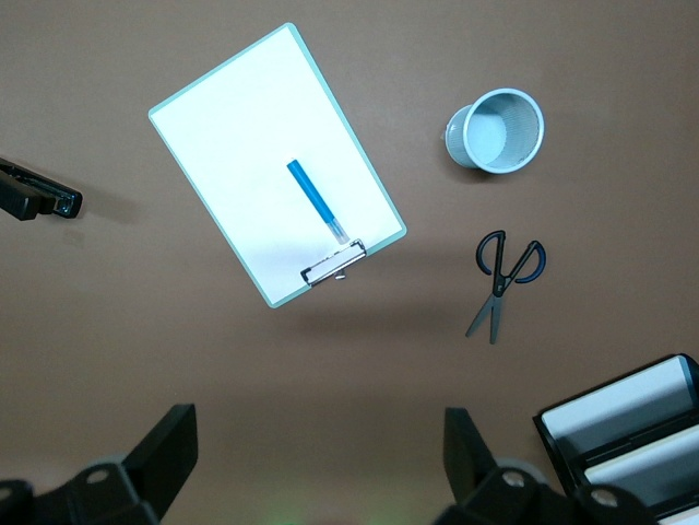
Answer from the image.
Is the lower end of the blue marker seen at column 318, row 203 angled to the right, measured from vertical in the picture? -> yes
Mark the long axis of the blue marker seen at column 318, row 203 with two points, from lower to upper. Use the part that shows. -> column 346, row 243 and column 290, row 162
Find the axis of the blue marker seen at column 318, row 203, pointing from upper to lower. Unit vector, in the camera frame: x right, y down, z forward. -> x=0.55, y=0.79, z=0.28
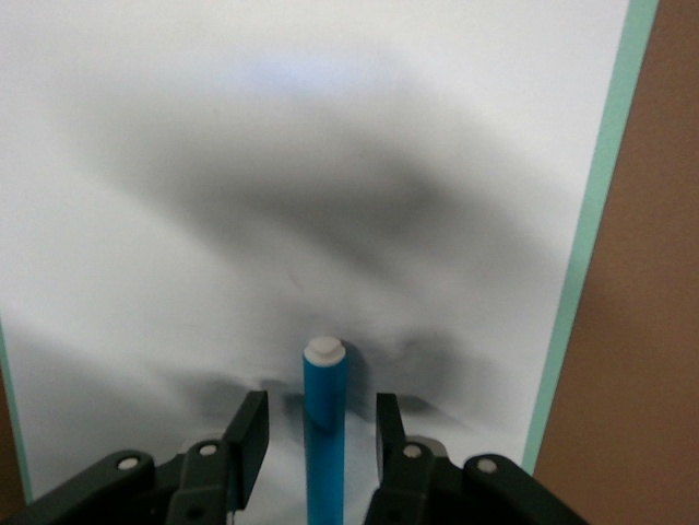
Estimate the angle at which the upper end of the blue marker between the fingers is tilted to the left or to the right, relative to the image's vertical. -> 0 deg
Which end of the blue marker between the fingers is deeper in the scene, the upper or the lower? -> lower
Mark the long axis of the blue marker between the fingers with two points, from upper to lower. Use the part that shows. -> column 325, row 337 and column 324, row 524
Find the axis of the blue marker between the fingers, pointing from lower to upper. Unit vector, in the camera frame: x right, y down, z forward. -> x=0.02, y=-0.96, z=-0.29
